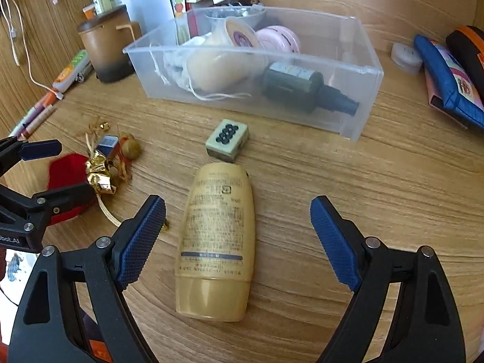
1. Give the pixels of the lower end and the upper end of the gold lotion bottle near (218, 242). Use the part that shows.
(210, 320) and (226, 163)
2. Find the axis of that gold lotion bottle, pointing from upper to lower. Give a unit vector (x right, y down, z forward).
(-0.05, 0.87, -0.49)
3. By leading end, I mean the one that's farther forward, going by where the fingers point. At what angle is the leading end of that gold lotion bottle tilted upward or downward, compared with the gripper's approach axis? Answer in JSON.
{"direction": "up", "degrees": 35}
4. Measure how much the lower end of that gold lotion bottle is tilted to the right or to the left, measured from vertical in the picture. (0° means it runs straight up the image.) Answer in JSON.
{"direction": "left", "degrees": 6}
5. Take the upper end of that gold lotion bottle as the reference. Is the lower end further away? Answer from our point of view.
No
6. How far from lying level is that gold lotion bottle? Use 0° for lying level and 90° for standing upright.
1°
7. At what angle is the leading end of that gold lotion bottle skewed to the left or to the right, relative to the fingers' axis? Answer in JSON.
{"direction": "right", "degrees": 4}
